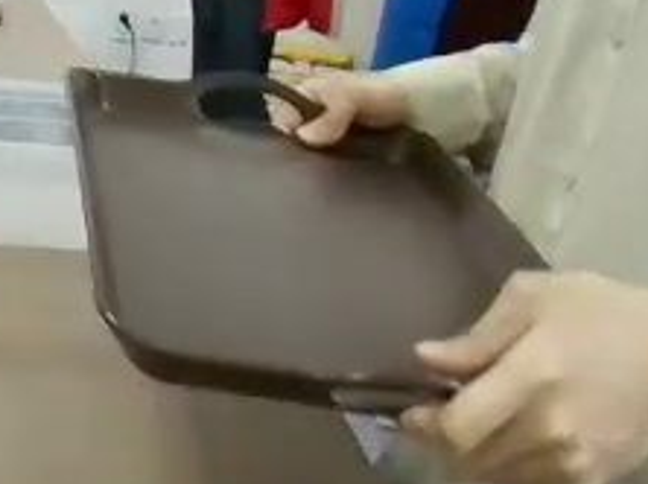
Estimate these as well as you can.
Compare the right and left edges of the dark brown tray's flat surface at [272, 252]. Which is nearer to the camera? left
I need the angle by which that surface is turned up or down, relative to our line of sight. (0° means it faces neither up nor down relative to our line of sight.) up by 65°
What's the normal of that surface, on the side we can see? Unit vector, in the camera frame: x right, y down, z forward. [0.27, -0.88, -0.39]
